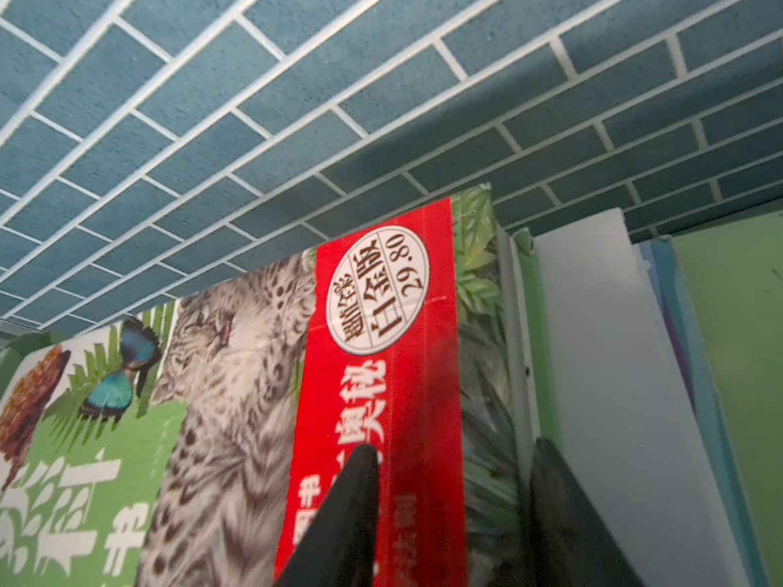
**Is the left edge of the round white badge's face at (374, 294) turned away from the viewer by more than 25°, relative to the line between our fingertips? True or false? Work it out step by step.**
Normal (right, down, forward): x=-0.62, y=-0.35, z=-0.70
Line between the fingertips: x=0.99, y=0.01, z=-0.11
Result: True.

